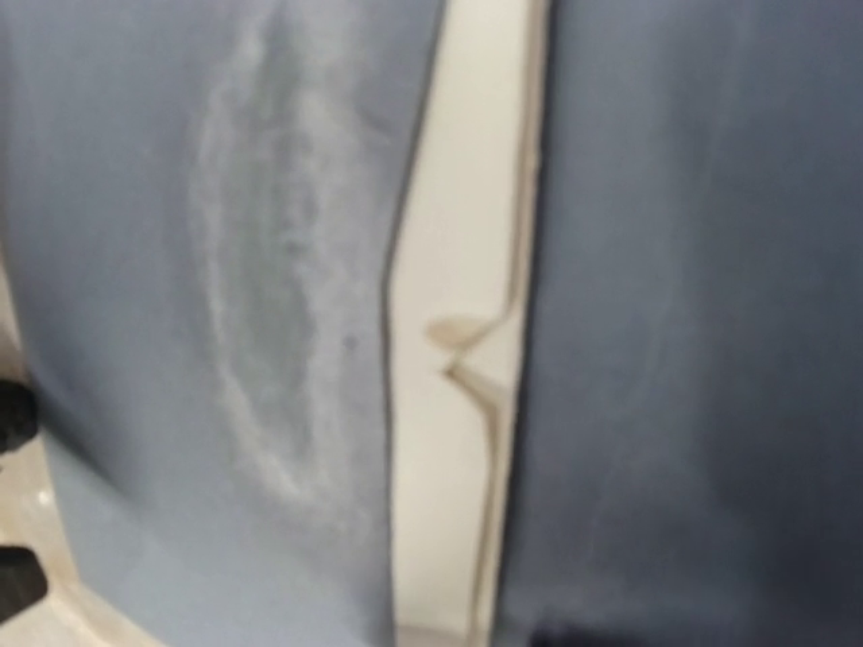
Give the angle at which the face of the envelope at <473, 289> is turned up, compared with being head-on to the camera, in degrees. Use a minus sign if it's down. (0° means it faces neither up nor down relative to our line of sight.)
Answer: -21
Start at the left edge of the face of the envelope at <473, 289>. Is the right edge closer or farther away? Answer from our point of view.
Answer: Closer.
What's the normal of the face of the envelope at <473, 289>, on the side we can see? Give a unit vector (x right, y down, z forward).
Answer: [-0.42, 0.38, -0.82]
